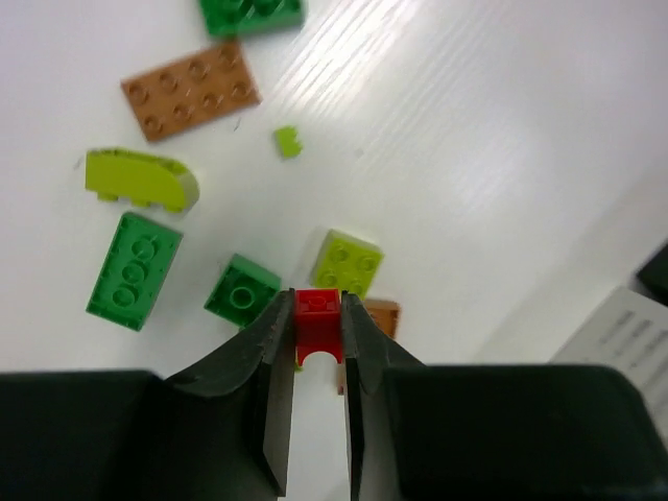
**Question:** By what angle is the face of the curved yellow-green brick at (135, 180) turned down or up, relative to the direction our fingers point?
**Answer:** Up by 34°.

